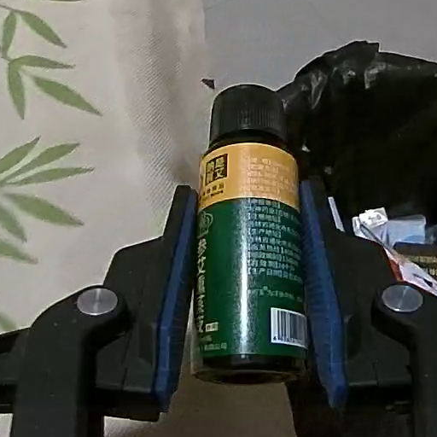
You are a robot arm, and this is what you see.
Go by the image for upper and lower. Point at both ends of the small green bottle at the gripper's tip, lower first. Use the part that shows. 250,382 and 247,84
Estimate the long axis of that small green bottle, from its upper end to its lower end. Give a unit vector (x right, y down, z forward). (-0.02, 0.89, -0.45)
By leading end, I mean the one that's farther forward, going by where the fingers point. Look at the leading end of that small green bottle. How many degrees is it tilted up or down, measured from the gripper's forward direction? up by 32 degrees
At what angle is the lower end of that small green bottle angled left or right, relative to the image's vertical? right by 1 degree
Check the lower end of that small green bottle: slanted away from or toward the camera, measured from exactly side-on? toward
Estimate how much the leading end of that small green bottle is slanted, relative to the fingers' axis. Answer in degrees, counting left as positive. 0
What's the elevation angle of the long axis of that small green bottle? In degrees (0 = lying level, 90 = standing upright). 1 degree
